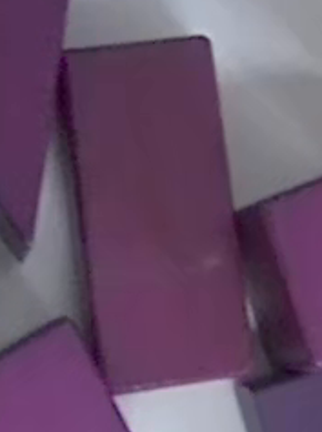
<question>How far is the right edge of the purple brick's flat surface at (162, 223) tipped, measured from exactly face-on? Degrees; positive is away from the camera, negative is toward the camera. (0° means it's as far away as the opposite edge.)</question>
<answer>8</answer>
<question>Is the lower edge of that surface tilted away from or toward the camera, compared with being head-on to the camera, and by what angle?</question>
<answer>7 deg toward the camera</answer>
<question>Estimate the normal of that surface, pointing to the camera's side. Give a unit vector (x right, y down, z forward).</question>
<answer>[0.14, -0.12, -0.98]</answer>
